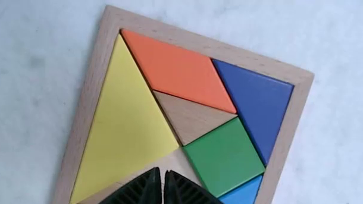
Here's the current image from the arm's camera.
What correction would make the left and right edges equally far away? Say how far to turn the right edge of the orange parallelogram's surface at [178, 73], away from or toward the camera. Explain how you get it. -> Normal (right, down, forward): (0.07, -0.10, -0.99)
Result: Turn it 3° toward the camera
